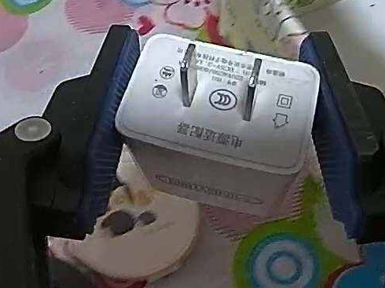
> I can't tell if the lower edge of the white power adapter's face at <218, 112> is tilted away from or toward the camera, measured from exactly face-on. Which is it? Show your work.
Normal (right, down, forward): x=-0.03, y=-0.31, z=-0.95
Result: toward the camera
